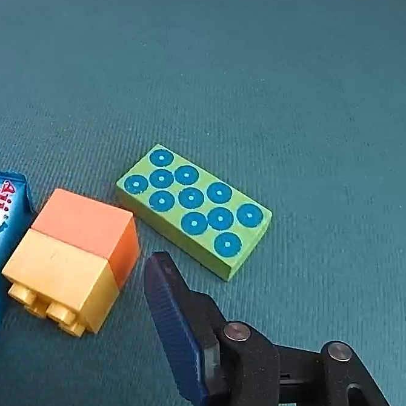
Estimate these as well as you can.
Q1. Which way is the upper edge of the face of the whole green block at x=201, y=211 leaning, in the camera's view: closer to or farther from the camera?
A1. Farther from the camera.

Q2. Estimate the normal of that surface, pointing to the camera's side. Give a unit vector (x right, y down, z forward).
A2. [0.04, -0.54, -0.84]

